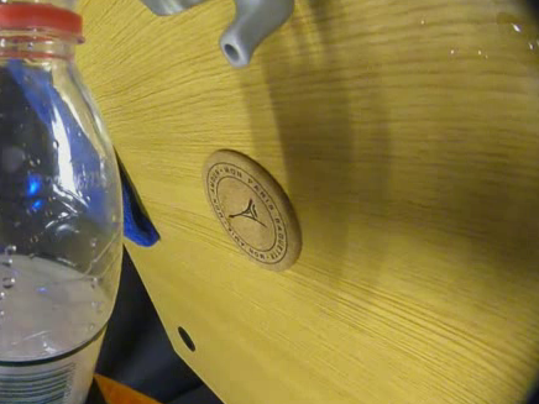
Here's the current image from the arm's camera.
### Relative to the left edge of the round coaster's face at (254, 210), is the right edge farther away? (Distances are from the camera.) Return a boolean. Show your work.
Normal (right, down, forward): x=-0.70, y=0.46, z=-0.55
Result: False

